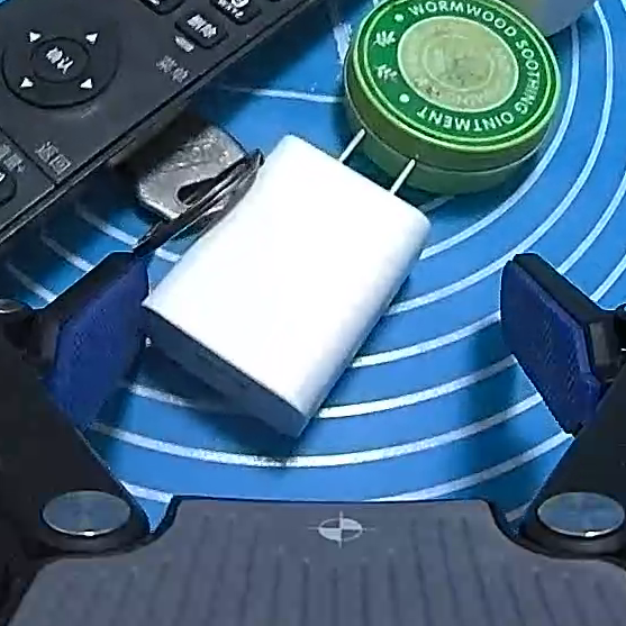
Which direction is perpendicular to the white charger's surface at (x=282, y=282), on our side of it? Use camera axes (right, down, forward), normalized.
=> x=0.14, y=-0.34, z=-0.93
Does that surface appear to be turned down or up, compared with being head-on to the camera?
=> Up.
